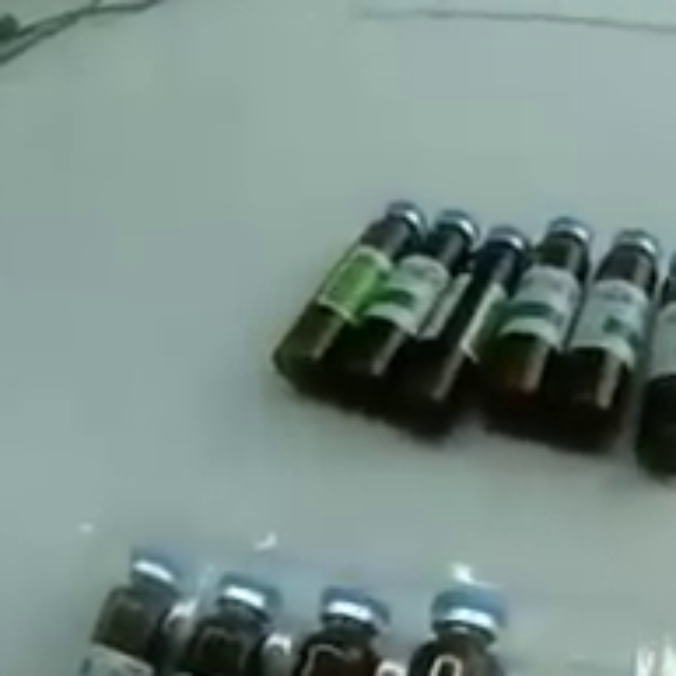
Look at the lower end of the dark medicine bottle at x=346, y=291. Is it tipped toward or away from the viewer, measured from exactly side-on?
Toward the viewer
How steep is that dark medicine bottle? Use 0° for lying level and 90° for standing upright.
2 degrees
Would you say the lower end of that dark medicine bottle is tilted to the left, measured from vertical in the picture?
Yes
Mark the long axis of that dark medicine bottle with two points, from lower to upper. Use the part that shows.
x=284, y=379 and x=410, y=204
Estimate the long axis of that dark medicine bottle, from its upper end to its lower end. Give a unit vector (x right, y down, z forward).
x=-0.50, y=0.72, z=-0.47
